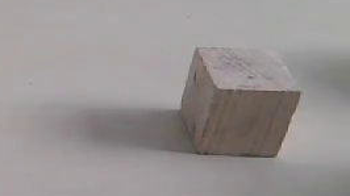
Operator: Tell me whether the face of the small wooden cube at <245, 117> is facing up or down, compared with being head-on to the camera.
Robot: Down
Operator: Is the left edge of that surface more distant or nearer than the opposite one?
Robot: Nearer
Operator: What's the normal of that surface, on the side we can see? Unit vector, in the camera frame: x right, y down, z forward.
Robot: (0.20, 0.60, -0.78)
